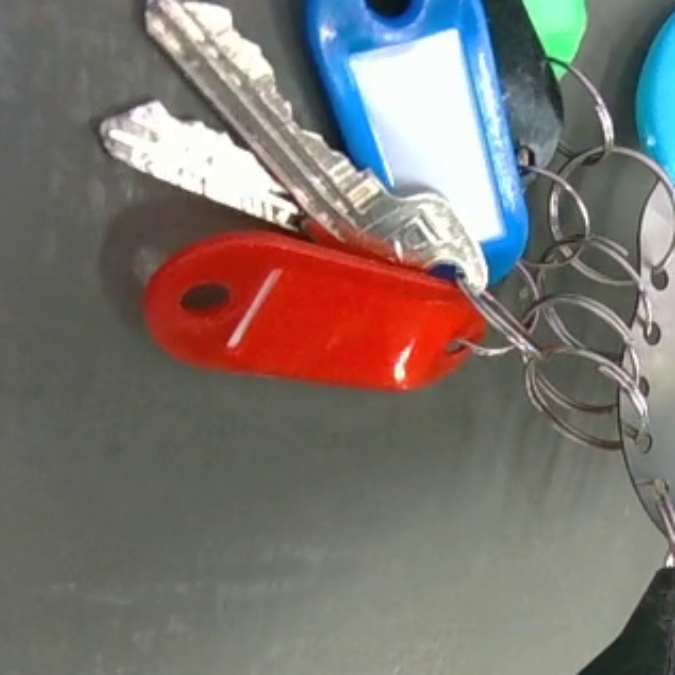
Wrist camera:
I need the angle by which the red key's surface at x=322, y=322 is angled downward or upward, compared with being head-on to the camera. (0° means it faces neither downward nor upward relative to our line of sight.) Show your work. Normal (right, down, forward): (0.34, 0.47, -0.81)
Result: 29° down
